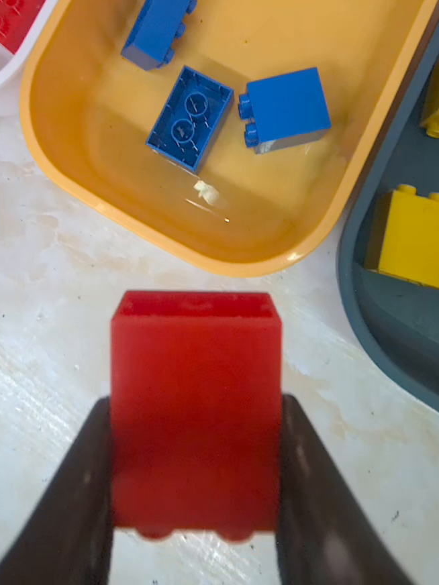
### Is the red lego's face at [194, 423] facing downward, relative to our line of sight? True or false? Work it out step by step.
Normal (right, down, forward): x=0.04, y=0.24, z=-0.97
Result: true

